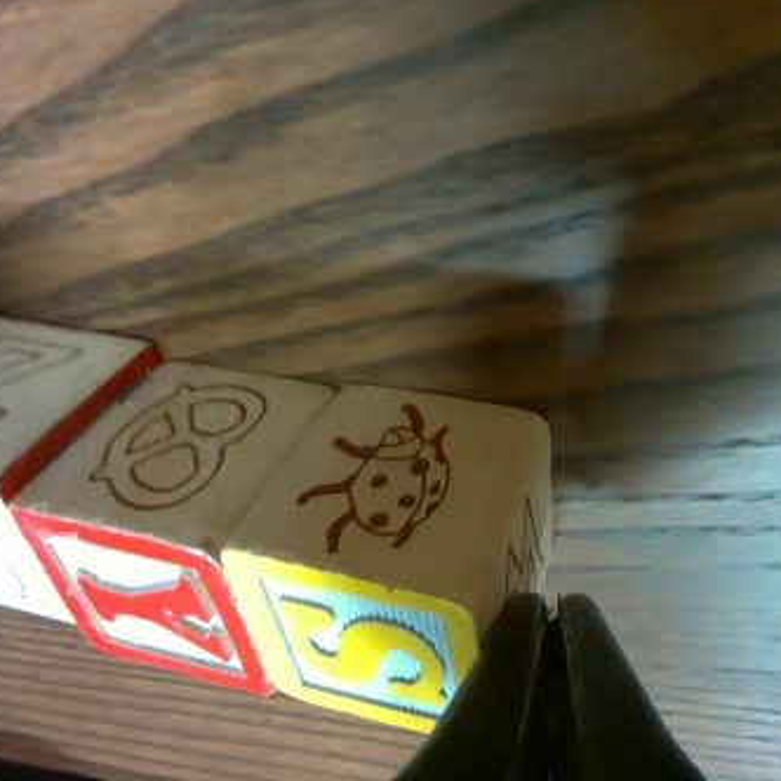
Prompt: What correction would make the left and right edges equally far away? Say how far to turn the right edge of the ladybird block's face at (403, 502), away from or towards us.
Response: Turn it 9 degrees away from us.

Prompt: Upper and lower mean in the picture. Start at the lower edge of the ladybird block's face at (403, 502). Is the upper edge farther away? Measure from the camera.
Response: Yes.

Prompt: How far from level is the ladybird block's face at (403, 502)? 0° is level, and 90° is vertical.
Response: 89 degrees.

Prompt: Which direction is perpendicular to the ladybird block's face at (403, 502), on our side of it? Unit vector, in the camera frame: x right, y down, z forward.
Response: (-0.12, -0.77, -0.63)

